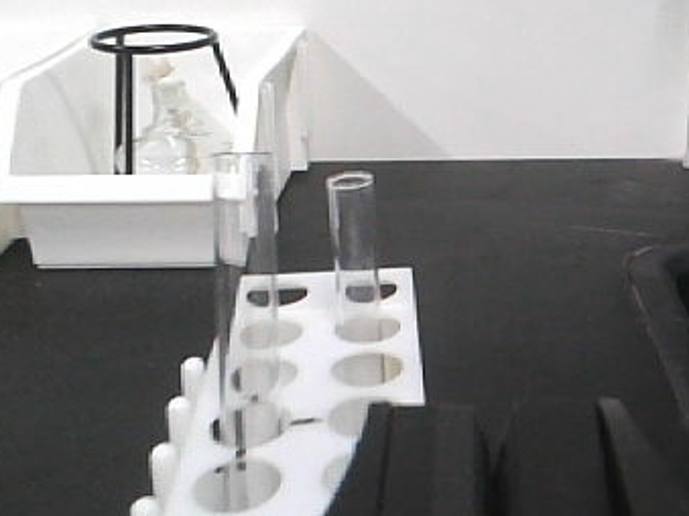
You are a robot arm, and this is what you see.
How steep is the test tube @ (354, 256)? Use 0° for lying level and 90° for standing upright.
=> 79°
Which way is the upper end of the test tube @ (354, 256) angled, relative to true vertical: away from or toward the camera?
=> toward
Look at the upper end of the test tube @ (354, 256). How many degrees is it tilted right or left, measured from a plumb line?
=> 0°
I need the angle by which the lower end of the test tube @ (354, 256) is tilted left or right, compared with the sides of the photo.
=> right by 3°
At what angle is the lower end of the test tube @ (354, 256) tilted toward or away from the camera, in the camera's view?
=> away by 35°
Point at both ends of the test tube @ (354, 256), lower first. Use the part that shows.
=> (359, 341) and (349, 171)
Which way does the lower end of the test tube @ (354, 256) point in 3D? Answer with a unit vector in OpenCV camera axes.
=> x=0.06, y=0.82, z=0.57
